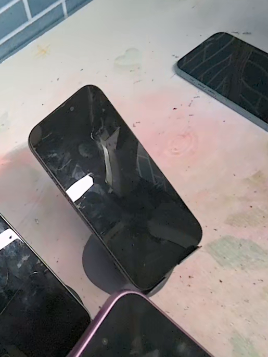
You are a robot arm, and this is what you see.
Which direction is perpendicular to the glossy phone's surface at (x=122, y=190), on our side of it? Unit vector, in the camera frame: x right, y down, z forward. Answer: (0.39, -0.18, -0.90)
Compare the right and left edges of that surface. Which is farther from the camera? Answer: Right.
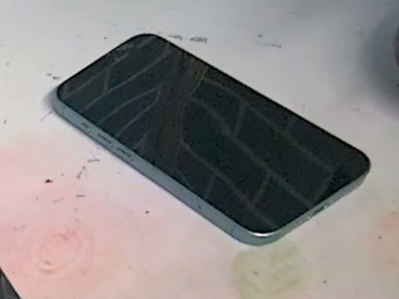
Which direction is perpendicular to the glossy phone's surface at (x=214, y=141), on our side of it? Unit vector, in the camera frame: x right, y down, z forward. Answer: (0.15, -0.72, -0.67)
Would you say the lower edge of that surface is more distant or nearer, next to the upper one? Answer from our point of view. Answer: Nearer.
